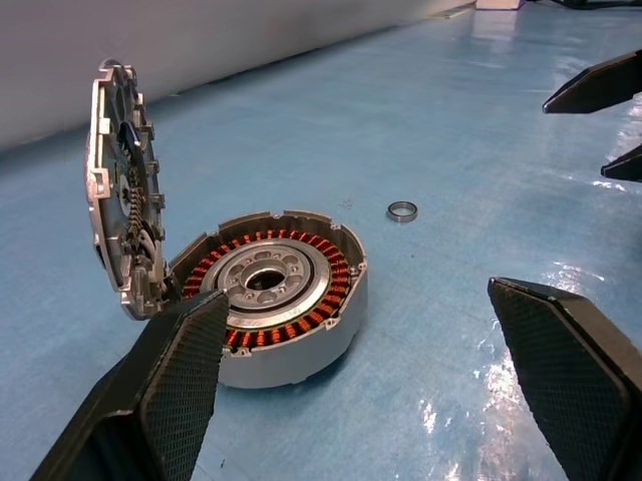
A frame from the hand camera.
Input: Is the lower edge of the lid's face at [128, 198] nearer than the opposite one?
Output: yes
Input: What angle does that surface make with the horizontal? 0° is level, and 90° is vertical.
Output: 87°
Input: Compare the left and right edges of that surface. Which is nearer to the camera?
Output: the left edge
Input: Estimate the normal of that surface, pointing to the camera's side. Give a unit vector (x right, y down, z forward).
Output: (0.98, -0.10, 0.14)
